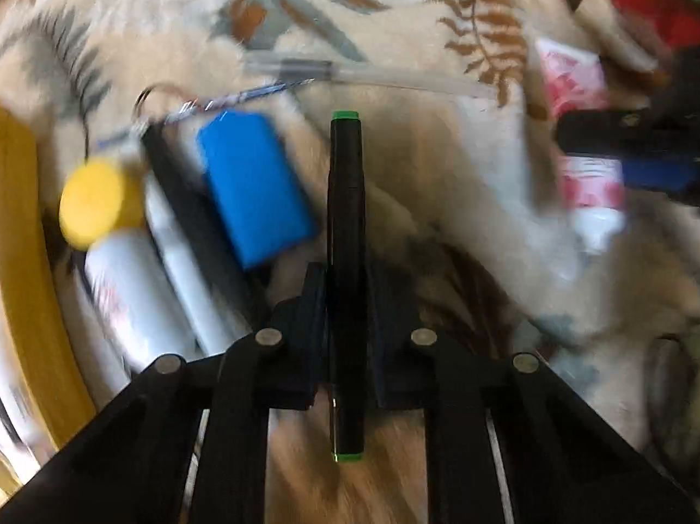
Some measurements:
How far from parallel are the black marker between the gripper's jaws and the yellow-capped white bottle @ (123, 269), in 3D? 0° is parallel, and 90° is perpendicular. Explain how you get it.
Ends: upper (345, 111); lower (348, 461)
Axis, lower to upper (right, down, forward): (-0.01, -0.99, 0.12)
Other ends: upper (89, 161); lower (173, 371)
Other axis, lower to upper: (-0.53, -0.84, 0.01)
Result: 32°.
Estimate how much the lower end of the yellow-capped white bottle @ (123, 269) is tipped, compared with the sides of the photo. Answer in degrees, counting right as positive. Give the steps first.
Ends: lower (173, 371); upper (89, 161)
Result: 22
